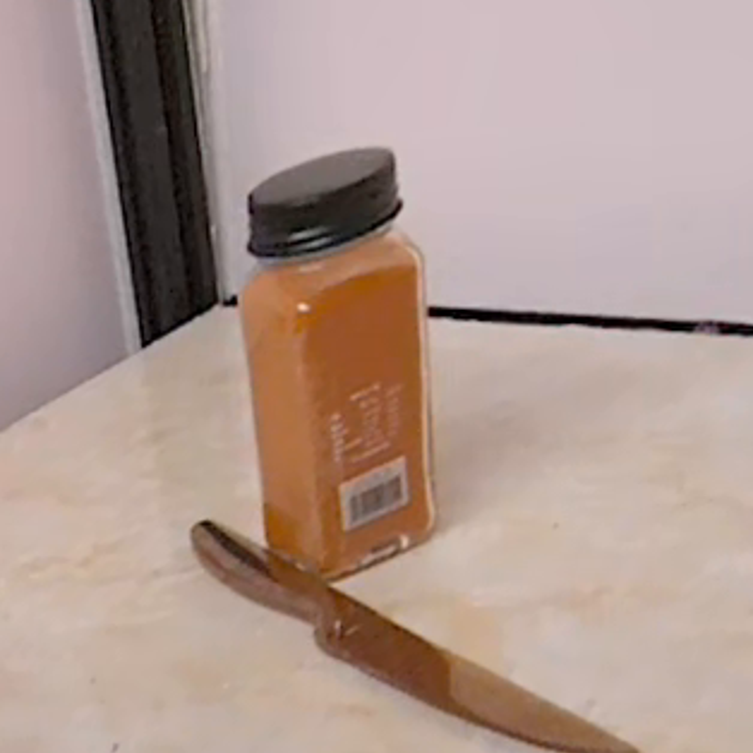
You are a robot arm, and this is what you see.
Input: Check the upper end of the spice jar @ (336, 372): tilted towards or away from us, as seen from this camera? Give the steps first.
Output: Ends: upper (323, 156); lower (348, 572)
Axis, lower to upper (right, down, forward): x=-0.12, y=-0.96, z=-0.26
Result: Towards.
